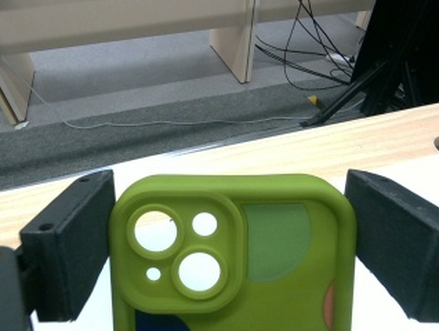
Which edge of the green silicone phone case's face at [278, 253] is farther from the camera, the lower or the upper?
the lower edge
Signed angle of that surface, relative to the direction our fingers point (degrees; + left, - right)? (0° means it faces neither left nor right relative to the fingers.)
0
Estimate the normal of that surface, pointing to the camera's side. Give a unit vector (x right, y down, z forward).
x=0.05, y=0.08, z=-1.00
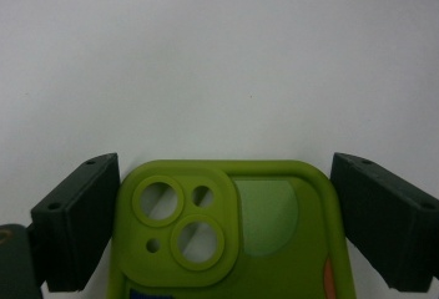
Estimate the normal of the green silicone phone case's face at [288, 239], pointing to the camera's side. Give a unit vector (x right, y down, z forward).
x=0.08, y=-0.30, z=-0.95
